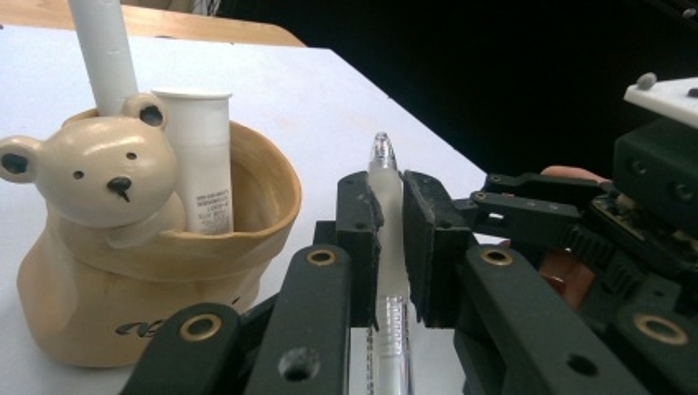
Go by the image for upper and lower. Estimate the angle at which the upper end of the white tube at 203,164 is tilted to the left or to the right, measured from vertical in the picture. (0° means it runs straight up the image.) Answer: To the left by 6 deg.
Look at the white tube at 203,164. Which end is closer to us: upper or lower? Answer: The upper end.
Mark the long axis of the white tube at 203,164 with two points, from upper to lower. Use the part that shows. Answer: 195,89 and 211,235
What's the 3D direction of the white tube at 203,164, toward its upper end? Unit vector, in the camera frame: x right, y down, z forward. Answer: x=0.03, y=-0.94, z=-0.35
